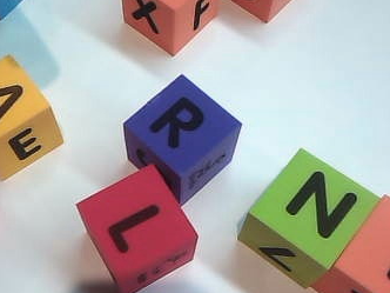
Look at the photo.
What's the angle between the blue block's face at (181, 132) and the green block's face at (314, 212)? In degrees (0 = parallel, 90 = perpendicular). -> 0 degrees
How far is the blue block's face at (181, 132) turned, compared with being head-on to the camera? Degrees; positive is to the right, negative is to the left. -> 1
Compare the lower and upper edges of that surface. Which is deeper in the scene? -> the upper edge
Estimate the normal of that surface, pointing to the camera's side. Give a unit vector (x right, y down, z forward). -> (0.04, -0.45, -0.89)
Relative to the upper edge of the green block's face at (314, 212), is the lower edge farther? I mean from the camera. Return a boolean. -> false
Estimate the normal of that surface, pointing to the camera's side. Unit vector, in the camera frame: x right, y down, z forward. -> (0.05, -0.44, -0.90)
